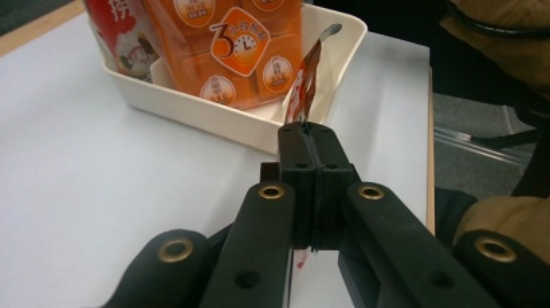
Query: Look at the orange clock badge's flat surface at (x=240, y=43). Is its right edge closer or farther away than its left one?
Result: farther away
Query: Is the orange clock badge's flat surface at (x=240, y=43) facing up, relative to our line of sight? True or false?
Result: false
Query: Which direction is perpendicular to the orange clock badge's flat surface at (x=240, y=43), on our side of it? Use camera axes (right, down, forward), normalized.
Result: [0.48, 0.44, -0.76]
